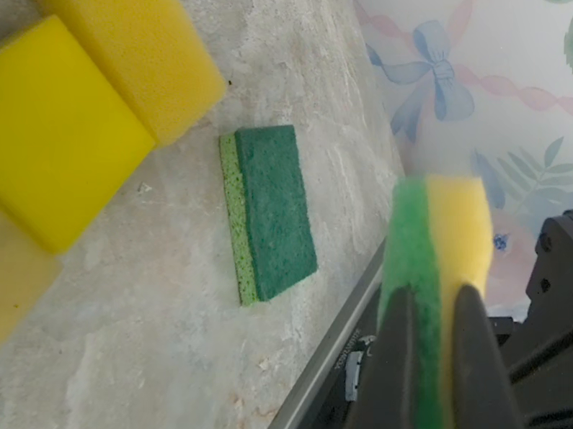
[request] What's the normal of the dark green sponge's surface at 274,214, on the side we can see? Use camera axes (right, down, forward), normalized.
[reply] [0.79, -0.13, -0.60]
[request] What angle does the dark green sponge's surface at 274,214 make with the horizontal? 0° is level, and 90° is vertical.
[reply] 1 degree
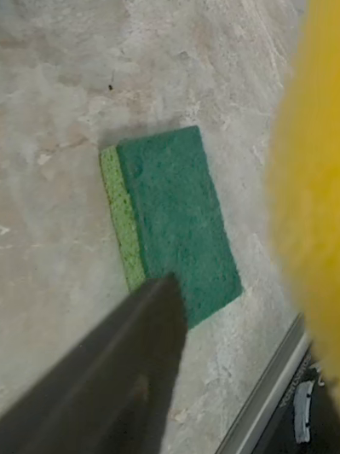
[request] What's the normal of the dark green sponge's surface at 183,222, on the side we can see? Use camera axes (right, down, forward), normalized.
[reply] [0.67, -0.22, -0.71]
